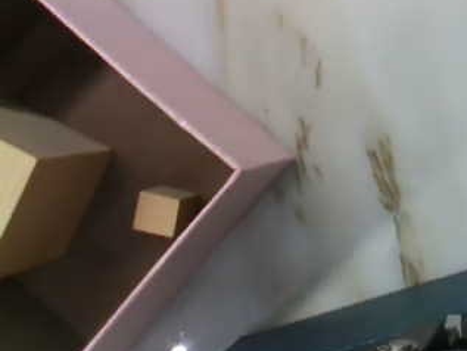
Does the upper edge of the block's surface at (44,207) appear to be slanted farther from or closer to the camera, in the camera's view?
closer to the camera
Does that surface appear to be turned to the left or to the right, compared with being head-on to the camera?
to the right
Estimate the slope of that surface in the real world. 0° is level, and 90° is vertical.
89°
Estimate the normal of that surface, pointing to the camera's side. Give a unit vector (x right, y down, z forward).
x=0.86, y=0.45, z=-0.26
